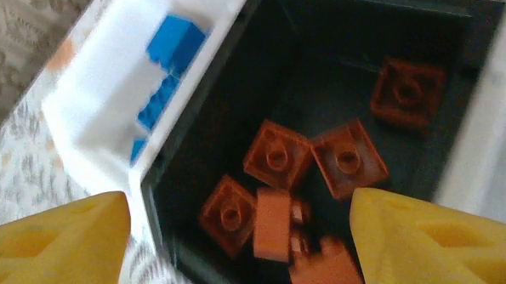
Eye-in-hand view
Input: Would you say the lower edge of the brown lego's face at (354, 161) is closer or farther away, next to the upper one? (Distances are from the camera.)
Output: Closer.
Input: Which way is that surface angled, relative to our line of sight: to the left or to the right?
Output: Left.
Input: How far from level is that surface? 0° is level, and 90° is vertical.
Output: 3 degrees.
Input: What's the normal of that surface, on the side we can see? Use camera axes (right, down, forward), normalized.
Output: [-0.40, -0.24, -0.89]
